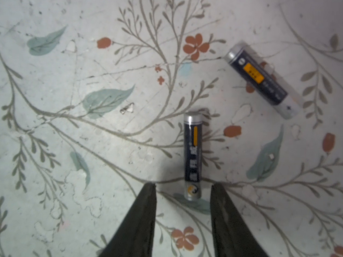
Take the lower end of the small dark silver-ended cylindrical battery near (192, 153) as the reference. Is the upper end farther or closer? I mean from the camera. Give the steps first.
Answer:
Ends: upper (192, 112); lower (192, 200)
Axis, lower to upper (right, down, forward): [-0.02, -0.92, -0.40]
Result: closer
